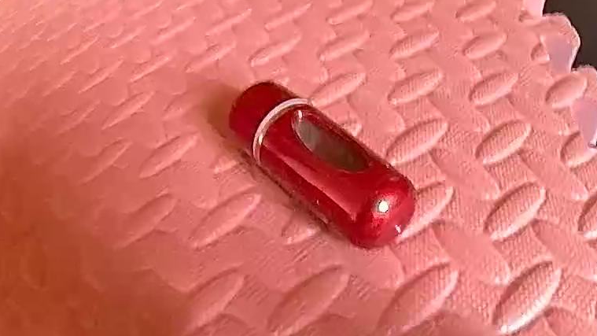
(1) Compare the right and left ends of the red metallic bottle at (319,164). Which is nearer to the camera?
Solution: the right end
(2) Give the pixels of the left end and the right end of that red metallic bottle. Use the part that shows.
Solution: (239,95) and (399,233)
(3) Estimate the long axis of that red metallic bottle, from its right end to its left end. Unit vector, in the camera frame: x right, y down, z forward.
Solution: [-0.64, -0.57, 0.52]
